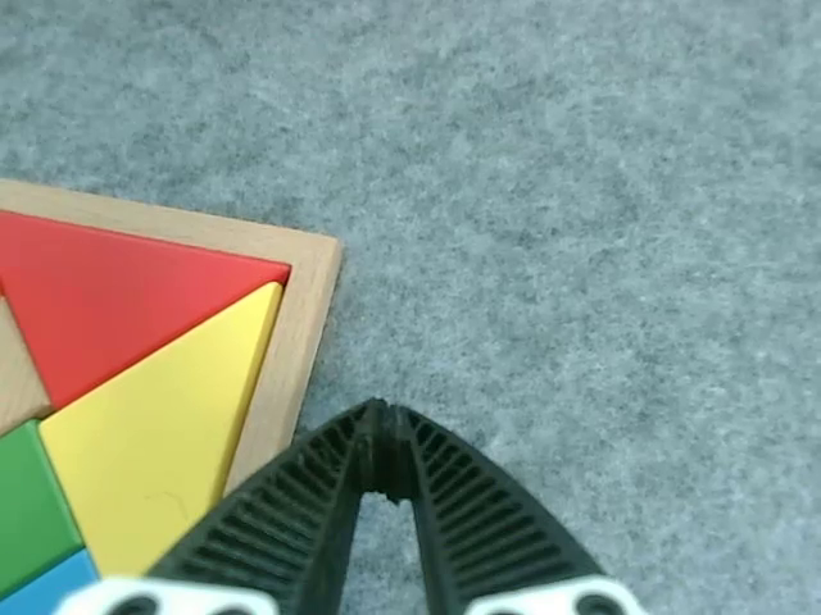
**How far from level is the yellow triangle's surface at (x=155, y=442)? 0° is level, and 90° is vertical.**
0 degrees

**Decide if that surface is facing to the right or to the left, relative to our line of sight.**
left

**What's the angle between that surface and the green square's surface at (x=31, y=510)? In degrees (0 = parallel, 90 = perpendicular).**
3 degrees

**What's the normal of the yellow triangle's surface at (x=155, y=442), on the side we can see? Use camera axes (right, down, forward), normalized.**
[-0.11, -0.27, -0.96]

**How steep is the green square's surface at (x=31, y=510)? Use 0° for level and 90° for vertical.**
3 degrees

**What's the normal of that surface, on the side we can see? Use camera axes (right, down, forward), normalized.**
[-0.07, -0.30, -0.95]

